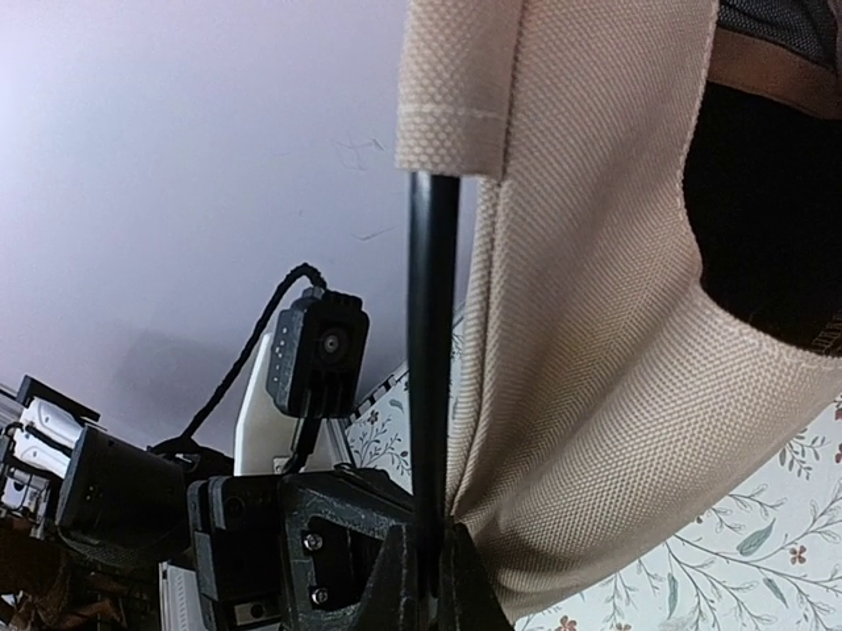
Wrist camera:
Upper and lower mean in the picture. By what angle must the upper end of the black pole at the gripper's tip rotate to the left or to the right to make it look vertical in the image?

Turn it 1° left.

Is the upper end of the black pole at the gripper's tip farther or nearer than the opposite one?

Nearer.

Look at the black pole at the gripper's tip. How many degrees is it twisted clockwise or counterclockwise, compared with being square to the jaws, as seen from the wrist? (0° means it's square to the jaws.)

1° CW.

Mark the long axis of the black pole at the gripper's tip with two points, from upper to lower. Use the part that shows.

(432, 173) and (428, 596)

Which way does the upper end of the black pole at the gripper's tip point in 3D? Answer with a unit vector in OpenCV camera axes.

(0.00, -0.90, -0.43)

